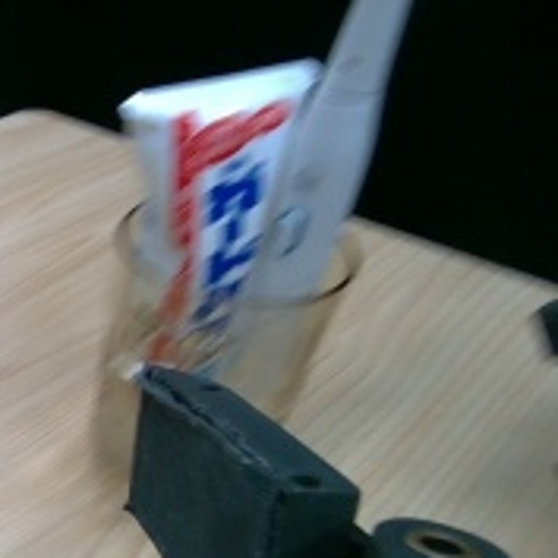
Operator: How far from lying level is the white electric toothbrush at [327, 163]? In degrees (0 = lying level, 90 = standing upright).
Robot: 80°
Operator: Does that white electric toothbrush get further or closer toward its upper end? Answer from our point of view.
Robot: closer
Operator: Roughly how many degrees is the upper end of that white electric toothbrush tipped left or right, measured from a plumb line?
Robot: 3° left
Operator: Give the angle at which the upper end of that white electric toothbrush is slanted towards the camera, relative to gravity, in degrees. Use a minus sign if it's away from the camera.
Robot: -9
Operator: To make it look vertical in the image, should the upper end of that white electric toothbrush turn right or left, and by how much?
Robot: turn it 18° left
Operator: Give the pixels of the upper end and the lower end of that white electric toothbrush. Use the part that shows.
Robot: [381, 0] and [283, 302]
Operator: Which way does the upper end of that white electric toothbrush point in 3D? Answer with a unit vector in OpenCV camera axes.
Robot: [0.23, -0.91, -0.36]
